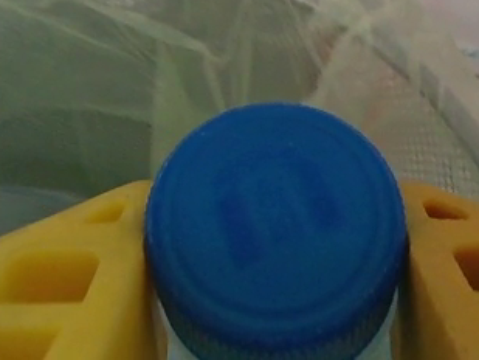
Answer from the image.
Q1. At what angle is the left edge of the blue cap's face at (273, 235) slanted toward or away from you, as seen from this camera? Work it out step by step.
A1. Normal (right, down, forward): x=-0.05, y=-0.43, z=-0.90
Result: 0 deg.

